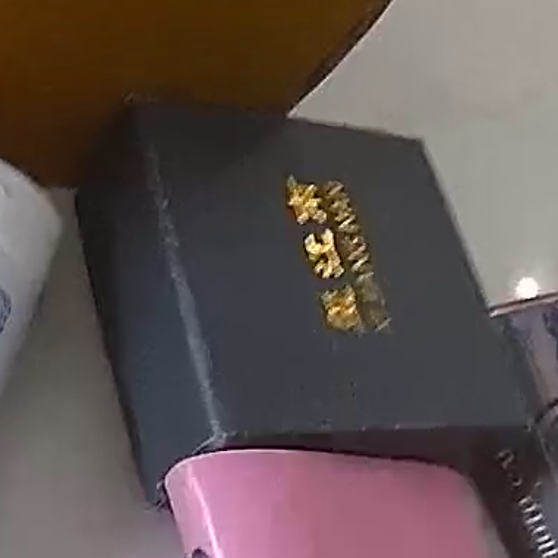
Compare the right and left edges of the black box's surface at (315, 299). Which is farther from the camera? The right edge.
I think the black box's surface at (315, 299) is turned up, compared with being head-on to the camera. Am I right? Yes.
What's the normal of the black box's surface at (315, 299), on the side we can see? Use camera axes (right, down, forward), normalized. [0.50, -0.50, -0.71]
